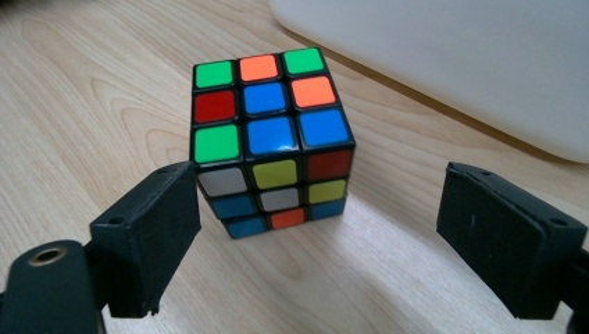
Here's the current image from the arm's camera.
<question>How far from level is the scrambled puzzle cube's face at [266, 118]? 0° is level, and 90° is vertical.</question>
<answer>2 degrees</answer>
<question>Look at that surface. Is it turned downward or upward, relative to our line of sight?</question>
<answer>Up</answer>
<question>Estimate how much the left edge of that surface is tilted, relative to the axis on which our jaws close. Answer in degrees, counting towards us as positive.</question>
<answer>-4</answer>
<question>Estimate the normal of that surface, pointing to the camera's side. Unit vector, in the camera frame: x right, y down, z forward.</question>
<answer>(-0.07, -0.55, -0.83)</answer>
